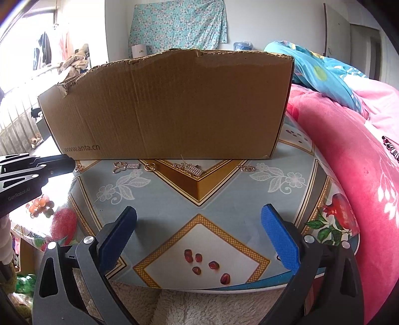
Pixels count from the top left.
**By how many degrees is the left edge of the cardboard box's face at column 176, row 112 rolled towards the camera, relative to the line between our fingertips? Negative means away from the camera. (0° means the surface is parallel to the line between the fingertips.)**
-2

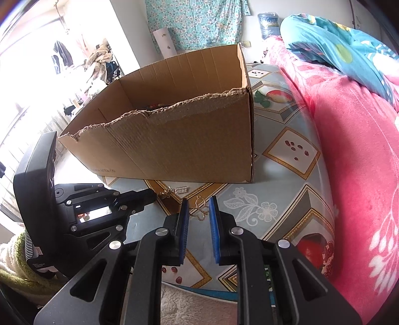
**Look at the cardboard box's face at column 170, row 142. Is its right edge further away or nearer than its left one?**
Nearer

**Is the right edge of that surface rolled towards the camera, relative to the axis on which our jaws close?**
Yes

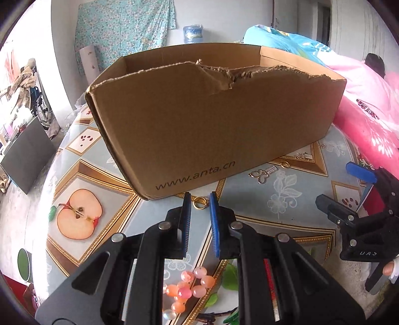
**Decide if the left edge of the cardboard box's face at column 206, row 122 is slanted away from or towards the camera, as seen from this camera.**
Towards the camera

